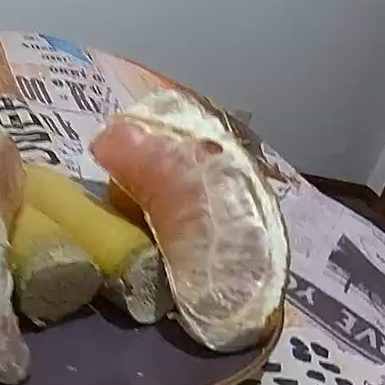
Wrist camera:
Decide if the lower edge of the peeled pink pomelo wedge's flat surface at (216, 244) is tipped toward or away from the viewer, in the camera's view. toward
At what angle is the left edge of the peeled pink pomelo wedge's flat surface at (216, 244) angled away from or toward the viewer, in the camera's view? 5 deg away
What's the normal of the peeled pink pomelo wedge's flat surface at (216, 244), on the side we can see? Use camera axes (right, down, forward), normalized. x=-0.14, y=-0.37, z=-0.92
